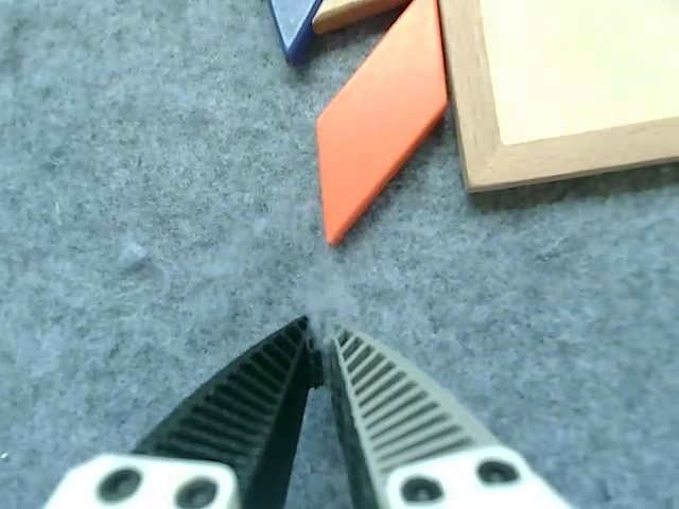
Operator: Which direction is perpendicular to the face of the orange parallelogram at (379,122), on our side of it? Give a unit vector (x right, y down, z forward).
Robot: (-0.15, -0.07, -0.99)
